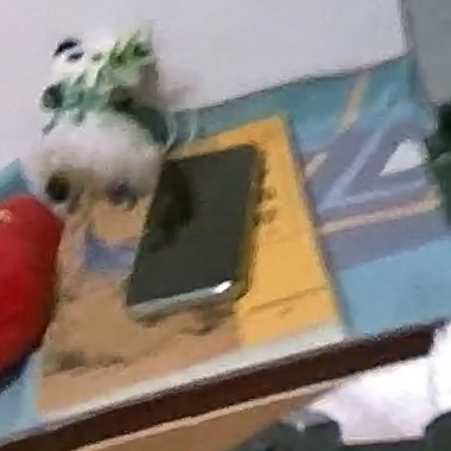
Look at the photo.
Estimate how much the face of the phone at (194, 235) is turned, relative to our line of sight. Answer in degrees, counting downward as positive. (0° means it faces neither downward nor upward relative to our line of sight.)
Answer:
-59
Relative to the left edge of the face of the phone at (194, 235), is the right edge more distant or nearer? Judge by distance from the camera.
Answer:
Nearer
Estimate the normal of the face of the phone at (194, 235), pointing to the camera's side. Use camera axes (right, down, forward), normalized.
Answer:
(-0.23, -0.84, -0.50)
